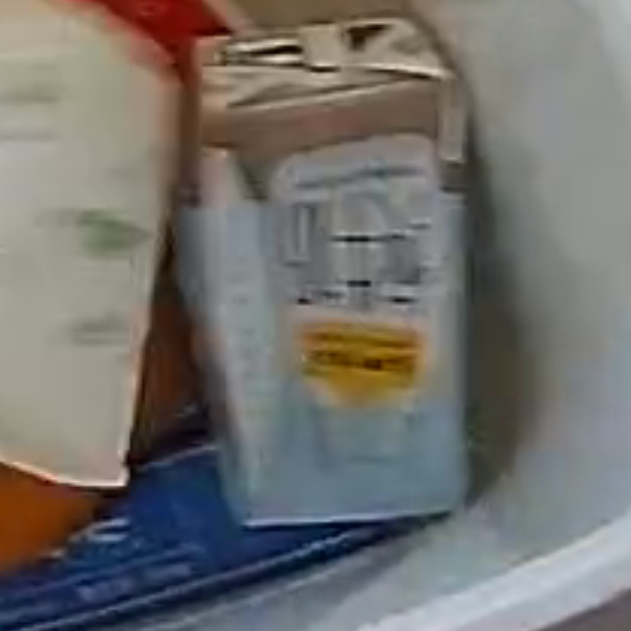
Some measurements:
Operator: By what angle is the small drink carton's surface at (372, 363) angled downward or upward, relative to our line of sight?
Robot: downward by 32°
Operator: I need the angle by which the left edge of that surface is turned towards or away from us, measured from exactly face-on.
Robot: away from us by 8°
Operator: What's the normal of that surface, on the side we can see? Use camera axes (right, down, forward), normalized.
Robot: (-0.14, 0.50, -0.85)
